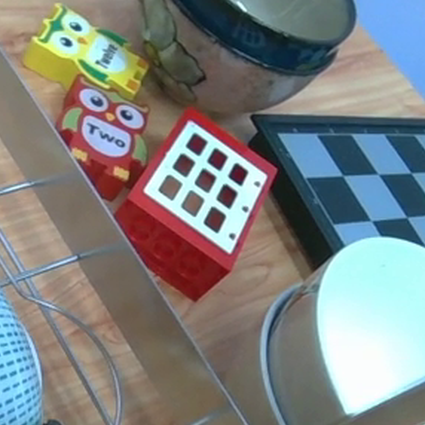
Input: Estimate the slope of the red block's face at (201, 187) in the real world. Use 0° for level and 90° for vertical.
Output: 0°
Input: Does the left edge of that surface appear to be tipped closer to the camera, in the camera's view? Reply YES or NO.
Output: YES
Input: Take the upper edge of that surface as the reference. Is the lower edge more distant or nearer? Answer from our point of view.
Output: Nearer
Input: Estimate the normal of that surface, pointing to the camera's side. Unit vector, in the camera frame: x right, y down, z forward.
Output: [0.55, -0.58, -0.60]
